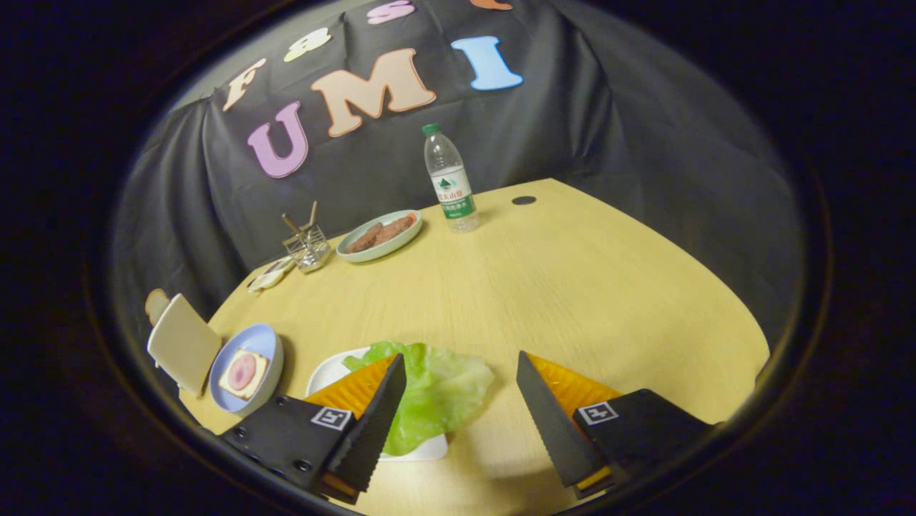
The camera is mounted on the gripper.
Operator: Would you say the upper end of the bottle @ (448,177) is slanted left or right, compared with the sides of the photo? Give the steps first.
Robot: Ends: upper (430,124); lower (466,231)
Result: Left.
